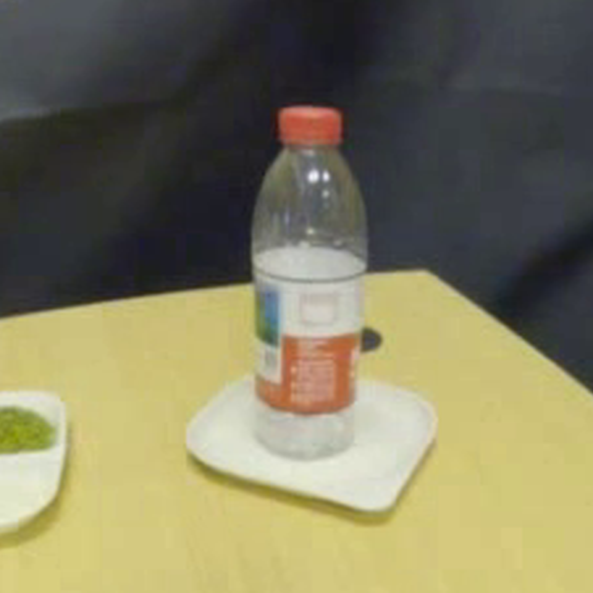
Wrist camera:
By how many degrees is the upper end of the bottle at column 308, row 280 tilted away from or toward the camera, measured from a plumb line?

Away from the camera by 7 deg

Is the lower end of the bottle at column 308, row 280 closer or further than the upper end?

Further

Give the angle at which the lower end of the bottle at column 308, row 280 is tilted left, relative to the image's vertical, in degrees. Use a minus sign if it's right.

1

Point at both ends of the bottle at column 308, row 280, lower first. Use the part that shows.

column 302, row 458 and column 309, row 106

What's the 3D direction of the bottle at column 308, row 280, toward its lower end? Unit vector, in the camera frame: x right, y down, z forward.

[-0.03, 0.98, 0.22]

